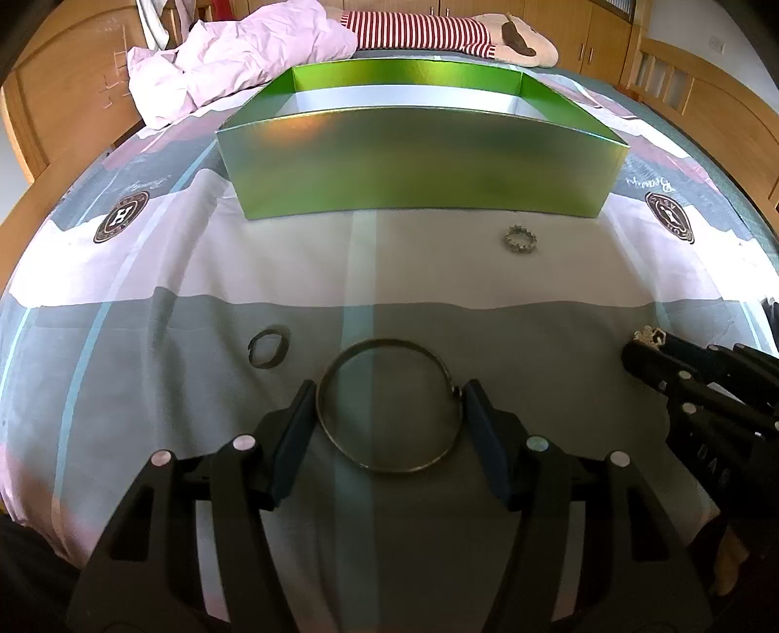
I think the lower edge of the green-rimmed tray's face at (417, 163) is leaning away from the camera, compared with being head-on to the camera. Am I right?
yep
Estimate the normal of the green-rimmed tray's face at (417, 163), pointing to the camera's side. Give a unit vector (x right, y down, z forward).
[0.05, 0.85, -0.53]
